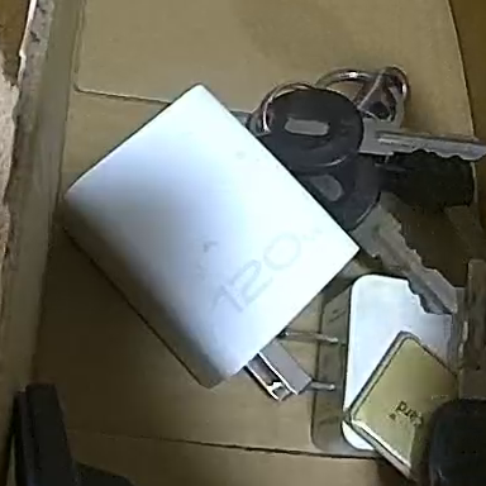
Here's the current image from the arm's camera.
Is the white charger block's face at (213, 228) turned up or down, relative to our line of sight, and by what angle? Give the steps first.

Normal (right, down, forward): [0.24, -0.33, -0.91]
Result: Up by 21 degrees.

